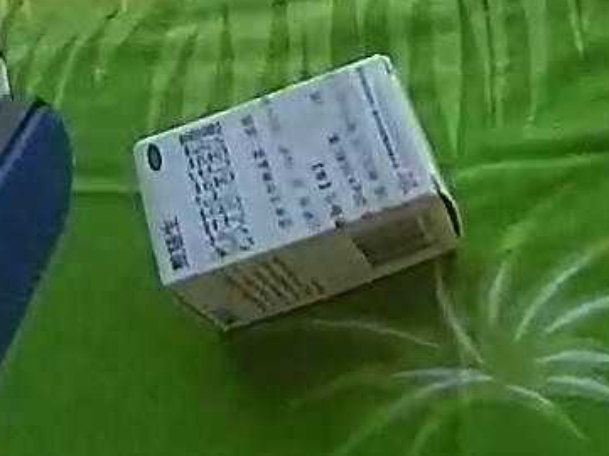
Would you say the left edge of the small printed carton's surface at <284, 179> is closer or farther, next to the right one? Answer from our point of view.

Farther.

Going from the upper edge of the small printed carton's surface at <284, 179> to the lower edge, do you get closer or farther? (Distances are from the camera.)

Closer.

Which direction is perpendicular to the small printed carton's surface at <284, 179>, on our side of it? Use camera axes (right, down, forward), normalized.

(-0.26, -0.33, -0.91)

